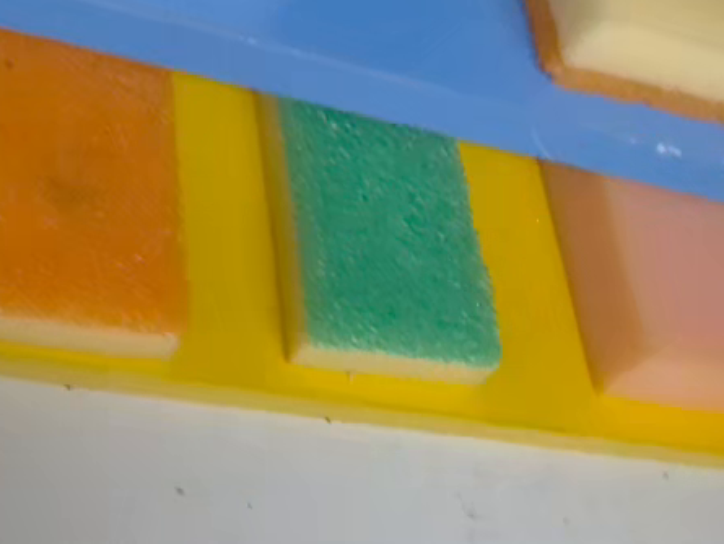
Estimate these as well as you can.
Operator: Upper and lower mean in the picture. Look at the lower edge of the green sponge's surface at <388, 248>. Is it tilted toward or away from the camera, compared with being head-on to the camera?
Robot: toward
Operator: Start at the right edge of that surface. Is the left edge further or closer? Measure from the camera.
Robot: closer
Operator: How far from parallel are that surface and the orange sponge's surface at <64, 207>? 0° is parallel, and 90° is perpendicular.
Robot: 2 deg
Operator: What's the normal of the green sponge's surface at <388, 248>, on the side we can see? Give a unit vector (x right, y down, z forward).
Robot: (0.45, -0.48, -0.75)
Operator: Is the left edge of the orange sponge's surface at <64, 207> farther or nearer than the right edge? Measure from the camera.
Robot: nearer
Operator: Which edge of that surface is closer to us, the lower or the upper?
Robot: lower
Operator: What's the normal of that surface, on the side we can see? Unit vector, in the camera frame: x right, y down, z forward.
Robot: (0.48, -0.46, -0.75)
